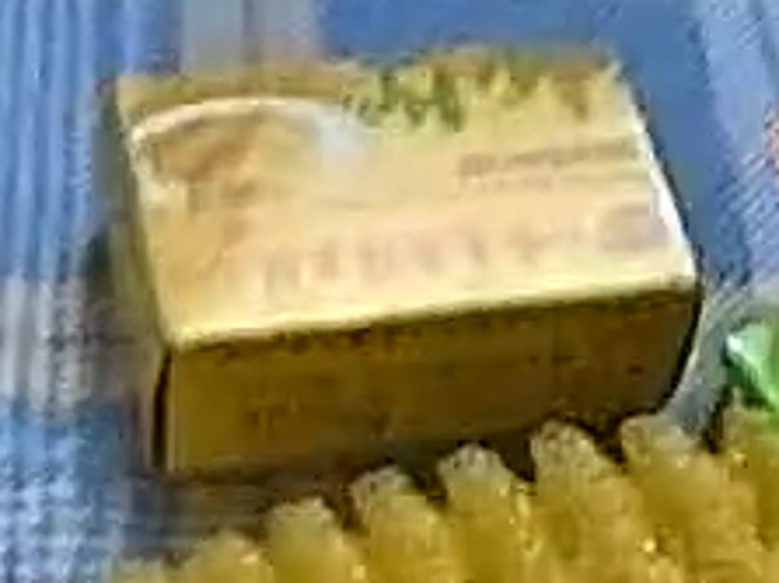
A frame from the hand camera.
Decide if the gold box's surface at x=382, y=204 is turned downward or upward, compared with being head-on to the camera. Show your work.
Normal (right, down, forward): x=0.09, y=-0.62, z=-0.78
Result: Up.
